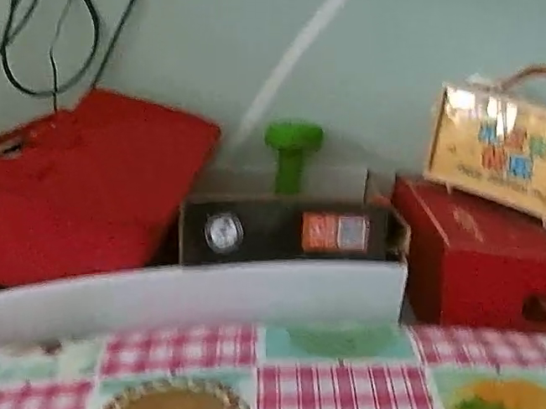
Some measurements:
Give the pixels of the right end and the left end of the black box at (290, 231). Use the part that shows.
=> (403, 235) and (178, 235)
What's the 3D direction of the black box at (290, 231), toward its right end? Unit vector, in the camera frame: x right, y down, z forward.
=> (0.99, 0.03, 0.12)
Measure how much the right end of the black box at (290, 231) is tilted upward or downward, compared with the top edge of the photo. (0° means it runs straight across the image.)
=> 0°
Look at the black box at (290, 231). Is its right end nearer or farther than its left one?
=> Farther
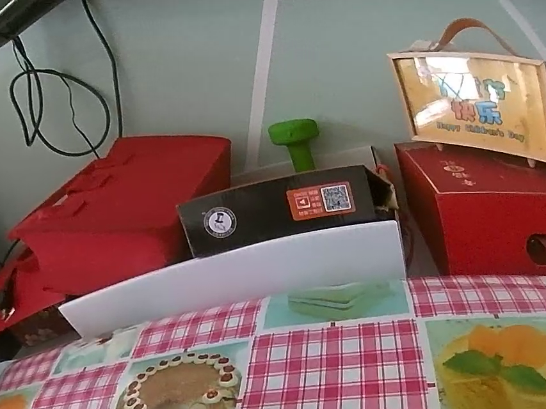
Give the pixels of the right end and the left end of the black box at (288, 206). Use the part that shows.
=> (394, 188) and (184, 236)
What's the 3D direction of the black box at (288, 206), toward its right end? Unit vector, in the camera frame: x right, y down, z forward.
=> (0.96, -0.27, -0.10)
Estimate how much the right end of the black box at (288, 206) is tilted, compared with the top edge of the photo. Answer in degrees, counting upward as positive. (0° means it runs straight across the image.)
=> 13
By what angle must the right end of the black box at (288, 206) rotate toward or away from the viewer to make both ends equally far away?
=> Turn it 4° away from the viewer
